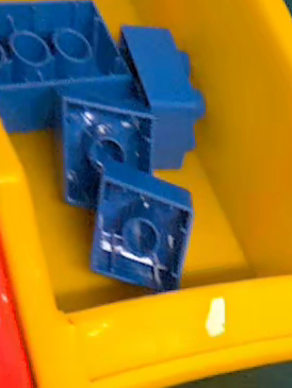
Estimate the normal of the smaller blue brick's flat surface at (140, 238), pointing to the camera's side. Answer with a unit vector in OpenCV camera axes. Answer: [0.04, -0.02, -1.00]
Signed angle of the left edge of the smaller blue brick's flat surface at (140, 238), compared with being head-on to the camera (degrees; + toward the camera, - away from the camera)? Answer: 2
